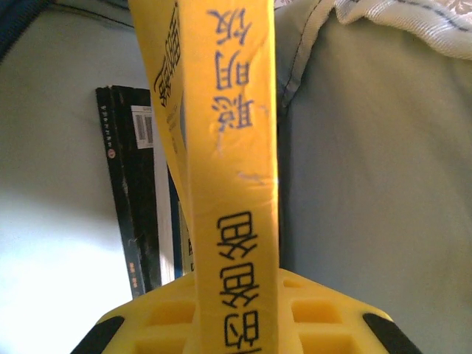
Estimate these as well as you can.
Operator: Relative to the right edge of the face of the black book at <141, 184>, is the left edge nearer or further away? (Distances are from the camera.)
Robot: Nearer.
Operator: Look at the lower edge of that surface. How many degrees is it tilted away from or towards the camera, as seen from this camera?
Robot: Towards by 1 degree.
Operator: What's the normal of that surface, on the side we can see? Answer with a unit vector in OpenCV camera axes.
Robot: [0.72, -0.03, -0.69]
